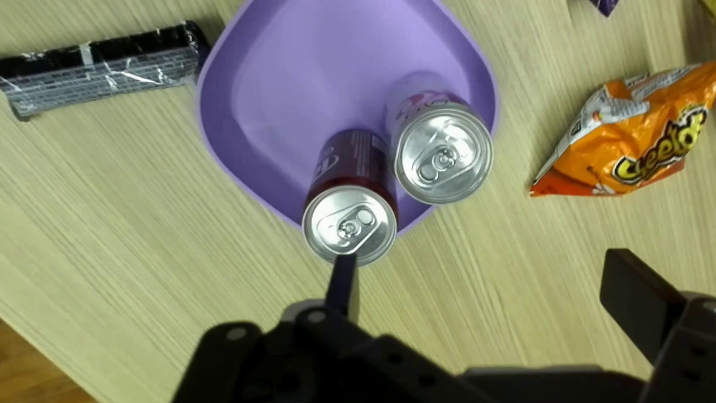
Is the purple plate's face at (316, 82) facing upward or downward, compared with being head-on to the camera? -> down
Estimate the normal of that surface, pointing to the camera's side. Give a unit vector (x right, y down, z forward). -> [-0.05, 0.43, -0.90]
